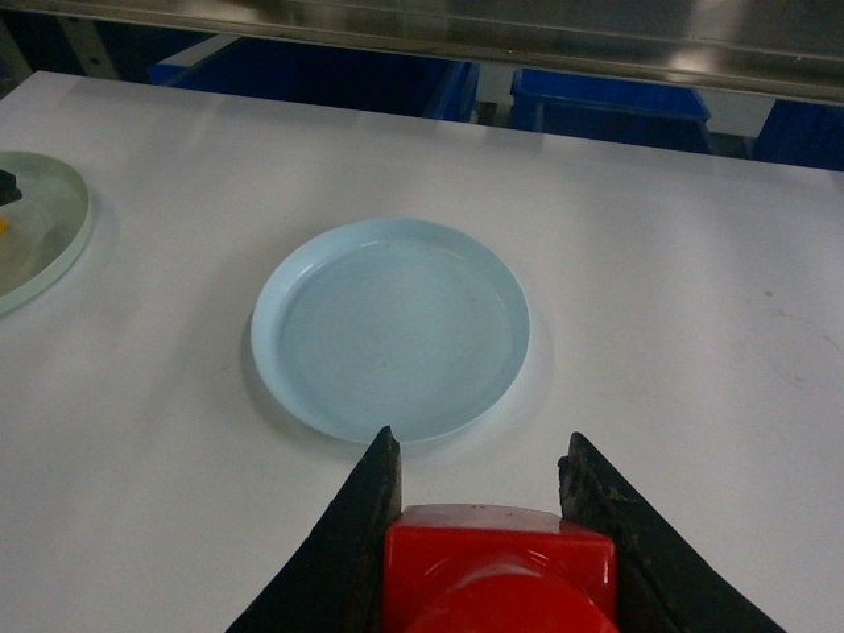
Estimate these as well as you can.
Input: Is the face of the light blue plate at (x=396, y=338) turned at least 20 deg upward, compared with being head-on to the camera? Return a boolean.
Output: True
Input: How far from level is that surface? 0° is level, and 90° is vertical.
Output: 1 deg
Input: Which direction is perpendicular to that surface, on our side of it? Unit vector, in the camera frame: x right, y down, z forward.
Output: (0.02, -0.59, -0.81)
